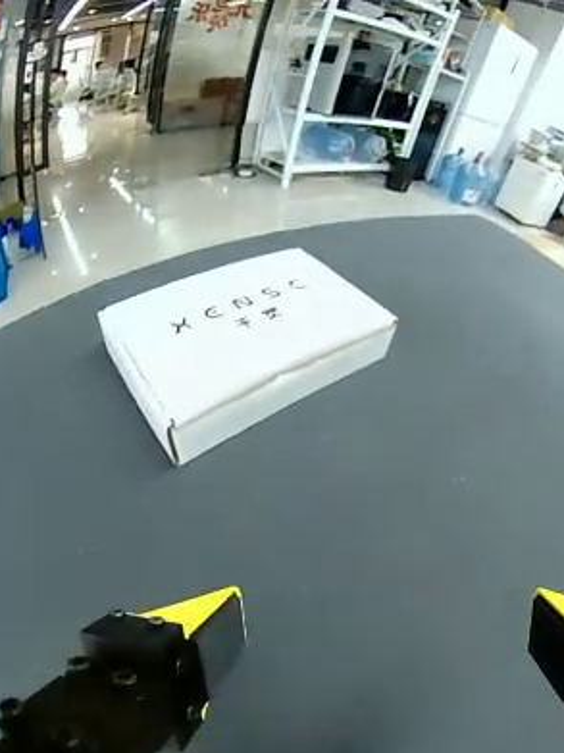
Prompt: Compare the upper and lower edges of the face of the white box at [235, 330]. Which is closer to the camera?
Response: Lower

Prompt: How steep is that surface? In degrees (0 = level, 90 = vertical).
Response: 2°

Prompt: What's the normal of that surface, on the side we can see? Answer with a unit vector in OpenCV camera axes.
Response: (0.10, -0.69, -0.71)

